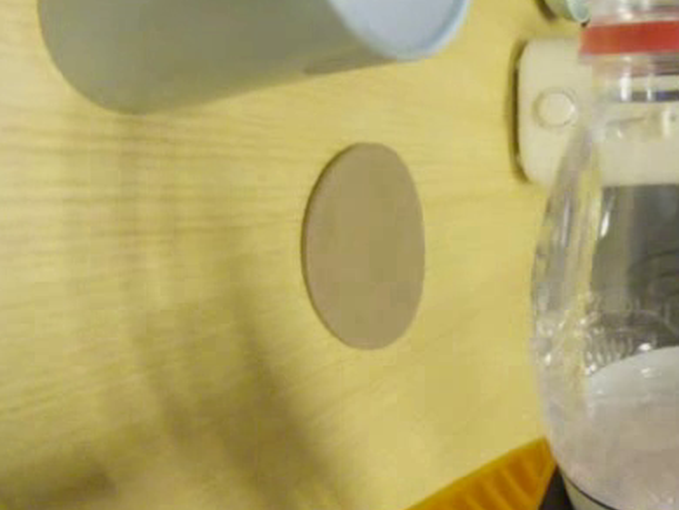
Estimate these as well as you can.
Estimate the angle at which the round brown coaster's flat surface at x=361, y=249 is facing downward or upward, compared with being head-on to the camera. up by 2 degrees
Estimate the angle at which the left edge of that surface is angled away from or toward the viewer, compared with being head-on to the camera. toward by 51 degrees
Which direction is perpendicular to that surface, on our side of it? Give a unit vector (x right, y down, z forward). x=0.75, y=-0.02, z=-0.66
